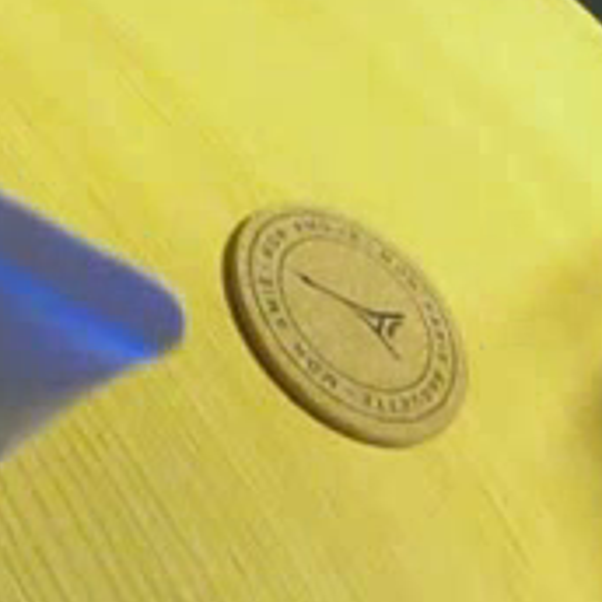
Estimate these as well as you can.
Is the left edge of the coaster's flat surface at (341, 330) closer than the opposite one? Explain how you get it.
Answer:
Normal (right, down, forward): (0.57, -0.56, -0.61)
Result: yes
